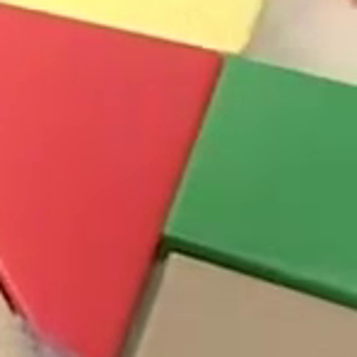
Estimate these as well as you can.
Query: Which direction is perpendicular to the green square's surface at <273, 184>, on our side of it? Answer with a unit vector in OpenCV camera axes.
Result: (0.15, -0.48, -0.86)
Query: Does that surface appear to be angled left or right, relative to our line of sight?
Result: Right
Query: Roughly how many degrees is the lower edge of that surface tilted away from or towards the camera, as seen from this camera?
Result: 29° towards
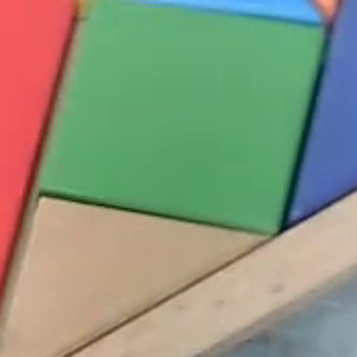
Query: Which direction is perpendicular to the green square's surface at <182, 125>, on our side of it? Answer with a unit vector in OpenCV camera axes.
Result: (0.15, -0.49, -0.86)
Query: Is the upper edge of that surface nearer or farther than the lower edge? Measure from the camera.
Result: Farther
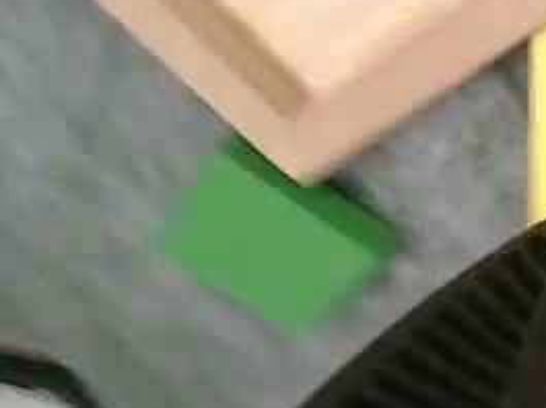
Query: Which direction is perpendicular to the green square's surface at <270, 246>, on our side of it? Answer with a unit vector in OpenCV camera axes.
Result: (-0.43, 0.61, -0.66)
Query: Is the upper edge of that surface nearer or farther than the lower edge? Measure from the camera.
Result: Nearer
